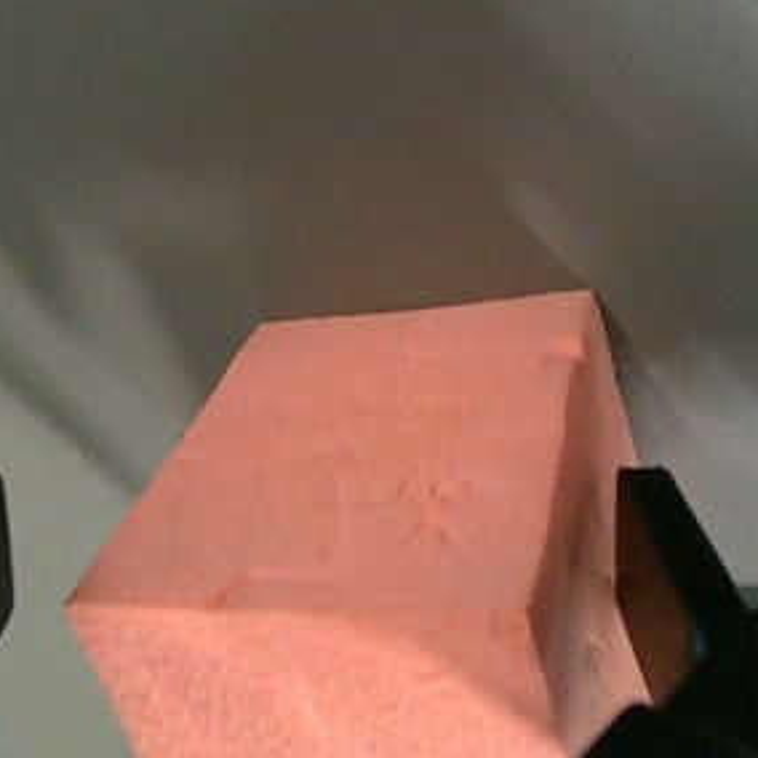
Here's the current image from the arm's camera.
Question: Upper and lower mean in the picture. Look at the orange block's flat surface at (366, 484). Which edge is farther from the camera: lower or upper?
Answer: Upper.

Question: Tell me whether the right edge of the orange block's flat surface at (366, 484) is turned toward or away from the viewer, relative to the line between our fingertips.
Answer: Toward.

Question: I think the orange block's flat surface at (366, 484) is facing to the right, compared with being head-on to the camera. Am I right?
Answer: Nope.

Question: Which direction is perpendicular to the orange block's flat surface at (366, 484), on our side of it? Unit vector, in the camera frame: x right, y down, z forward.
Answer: (-0.26, -0.79, -0.56)

